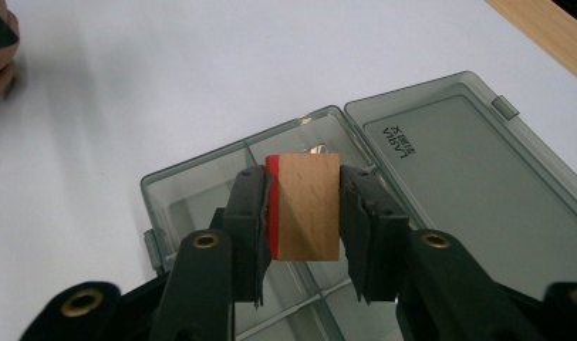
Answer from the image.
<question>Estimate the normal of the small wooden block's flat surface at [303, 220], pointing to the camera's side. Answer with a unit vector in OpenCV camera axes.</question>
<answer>[0.01, 0.22, -0.98]</answer>
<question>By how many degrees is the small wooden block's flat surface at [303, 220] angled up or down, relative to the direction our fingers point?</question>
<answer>5° up</answer>
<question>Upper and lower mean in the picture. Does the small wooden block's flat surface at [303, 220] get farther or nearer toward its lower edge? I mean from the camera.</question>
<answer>Farther</answer>
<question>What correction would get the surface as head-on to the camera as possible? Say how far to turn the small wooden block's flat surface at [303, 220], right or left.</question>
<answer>Turn it 4° left</answer>
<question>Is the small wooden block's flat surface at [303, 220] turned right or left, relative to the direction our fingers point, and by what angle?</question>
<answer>2° left</answer>
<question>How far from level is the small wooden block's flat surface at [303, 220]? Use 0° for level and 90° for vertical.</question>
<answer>39°</answer>
